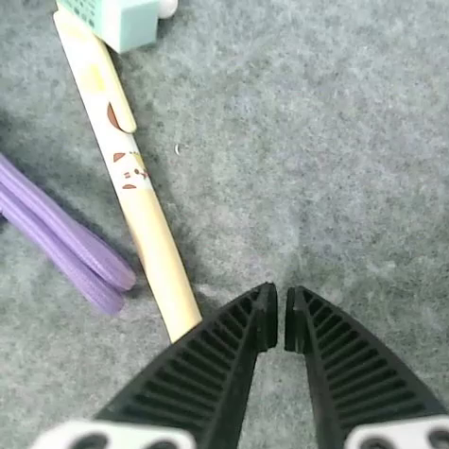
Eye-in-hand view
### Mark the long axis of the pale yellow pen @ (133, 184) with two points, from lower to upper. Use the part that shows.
(188, 335) and (70, 7)

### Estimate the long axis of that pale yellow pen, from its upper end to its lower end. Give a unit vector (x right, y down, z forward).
(0.34, 0.93, -0.16)

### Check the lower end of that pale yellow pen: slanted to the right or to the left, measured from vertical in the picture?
right

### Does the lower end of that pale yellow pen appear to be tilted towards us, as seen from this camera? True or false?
true

